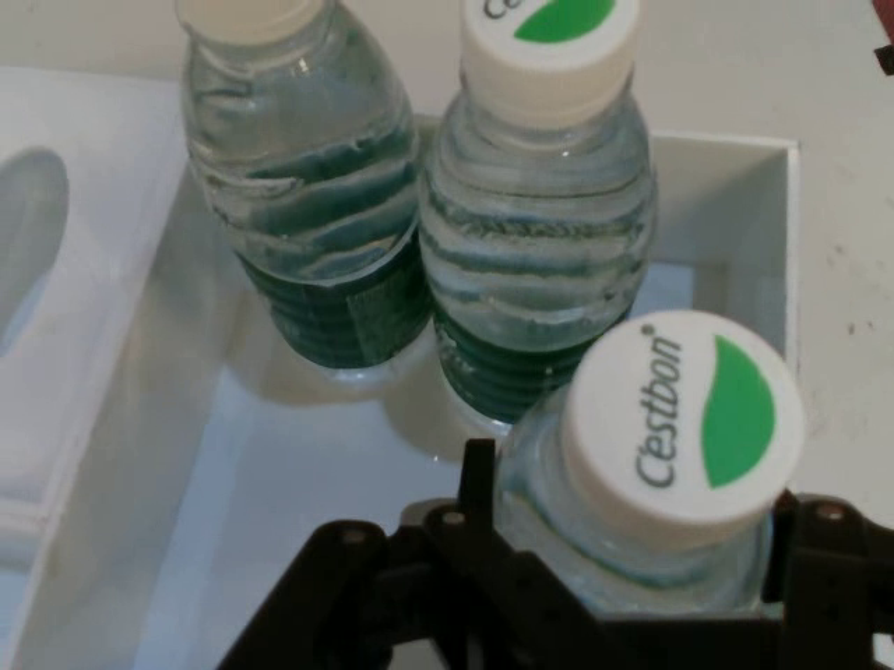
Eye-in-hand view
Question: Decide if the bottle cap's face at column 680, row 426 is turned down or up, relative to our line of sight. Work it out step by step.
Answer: Normal (right, down, forward): x=-0.04, y=-0.51, z=-0.86
Result: up

